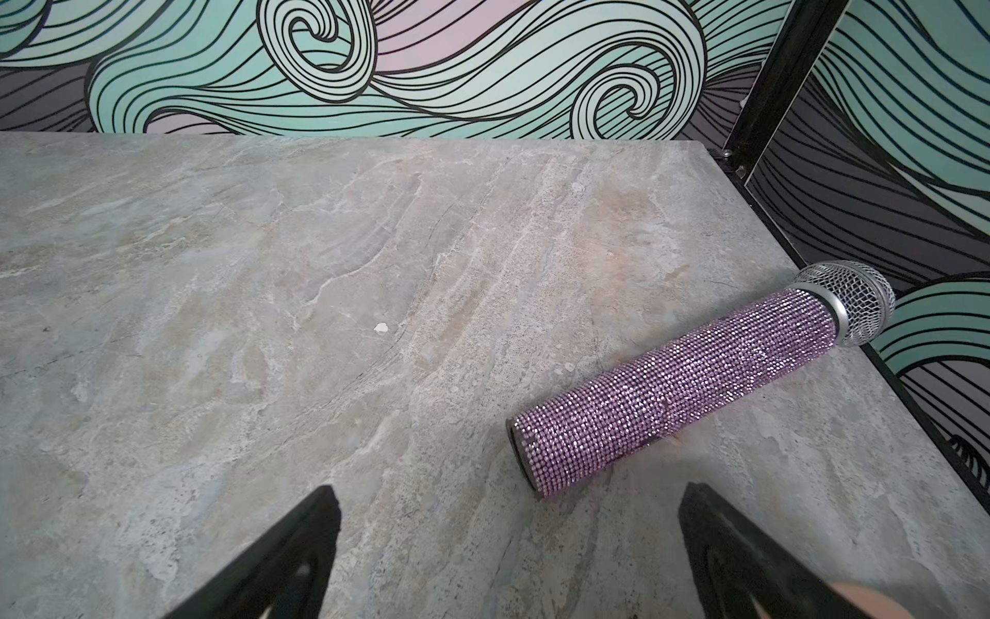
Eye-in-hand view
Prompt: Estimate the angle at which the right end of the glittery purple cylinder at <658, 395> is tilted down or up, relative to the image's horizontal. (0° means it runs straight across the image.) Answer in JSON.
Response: {"direction": "up", "degrees": 29}

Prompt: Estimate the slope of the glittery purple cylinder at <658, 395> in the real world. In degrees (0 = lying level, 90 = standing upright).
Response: 4 degrees

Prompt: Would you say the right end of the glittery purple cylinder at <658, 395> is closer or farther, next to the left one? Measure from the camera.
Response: Farther

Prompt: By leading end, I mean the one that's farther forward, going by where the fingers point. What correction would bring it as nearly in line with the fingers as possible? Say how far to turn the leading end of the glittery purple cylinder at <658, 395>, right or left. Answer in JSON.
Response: {"turn": "left", "degrees": 68}

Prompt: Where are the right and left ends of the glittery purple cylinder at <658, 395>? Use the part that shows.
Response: <824, 304> and <523, 468>

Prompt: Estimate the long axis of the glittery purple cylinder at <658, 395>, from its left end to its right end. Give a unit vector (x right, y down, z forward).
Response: x=0.91, y=-0.35, z=0.21

